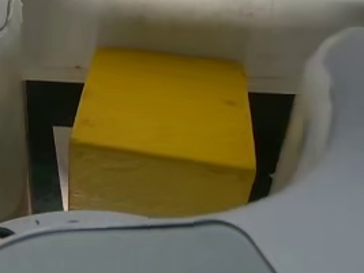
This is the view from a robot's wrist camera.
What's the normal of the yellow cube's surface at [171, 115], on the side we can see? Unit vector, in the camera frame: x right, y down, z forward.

[0.16, -0.75, -0.64]

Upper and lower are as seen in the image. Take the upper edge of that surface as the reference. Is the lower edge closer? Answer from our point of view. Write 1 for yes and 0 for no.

1

